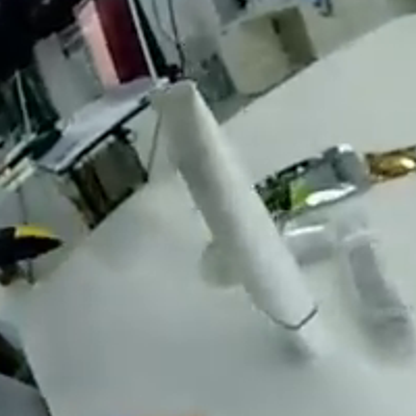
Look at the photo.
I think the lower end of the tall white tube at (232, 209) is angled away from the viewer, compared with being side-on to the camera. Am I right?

Yep

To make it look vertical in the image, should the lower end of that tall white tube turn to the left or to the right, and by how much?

Turn it 30 degrees to the left

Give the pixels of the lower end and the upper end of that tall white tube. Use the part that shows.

(304, 325) and (168, 88)

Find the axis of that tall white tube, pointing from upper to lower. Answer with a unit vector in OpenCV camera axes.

(0.49, 0.80, 0.35)

